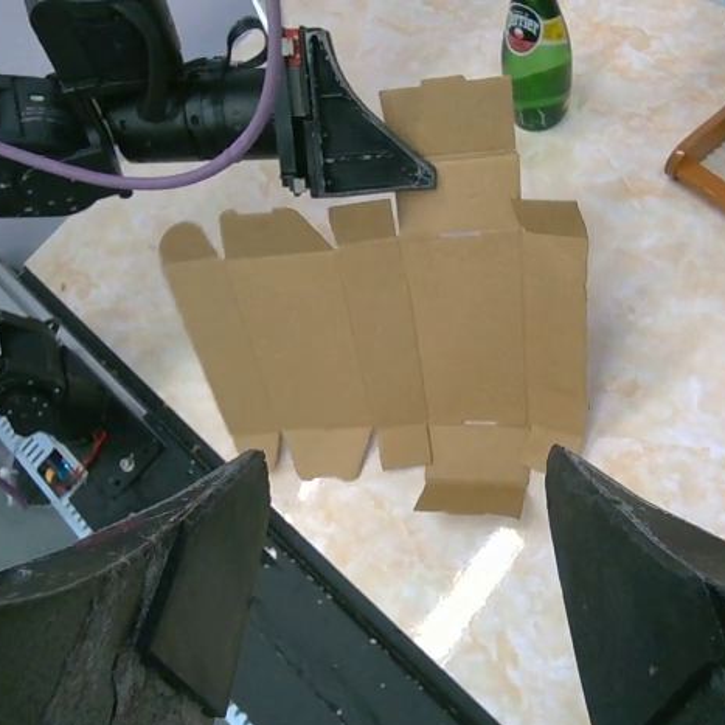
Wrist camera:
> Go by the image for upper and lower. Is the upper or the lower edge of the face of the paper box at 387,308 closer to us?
Upper.
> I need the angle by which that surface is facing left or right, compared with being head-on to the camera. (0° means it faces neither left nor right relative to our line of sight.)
Left by 8 degrees.
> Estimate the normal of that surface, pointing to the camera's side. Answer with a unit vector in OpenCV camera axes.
[-0.16, 0.54, -0.83]
